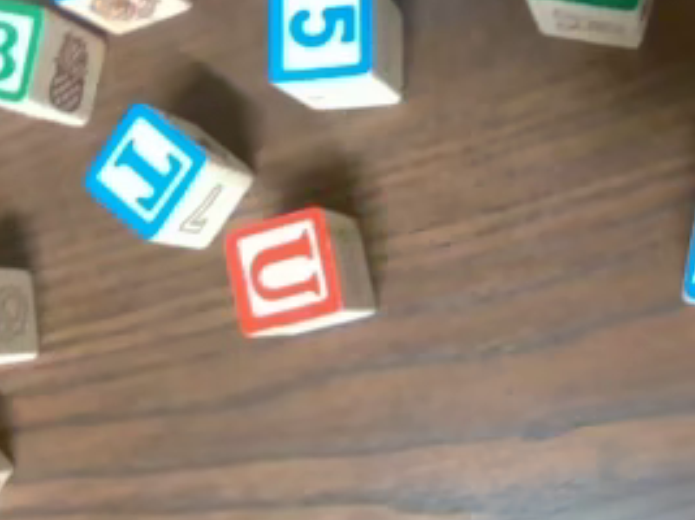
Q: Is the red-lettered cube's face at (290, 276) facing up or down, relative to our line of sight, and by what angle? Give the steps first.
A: Normal (right, down, forward): (-0.34, -0.06, -0.94)
Result: up by 2 deg
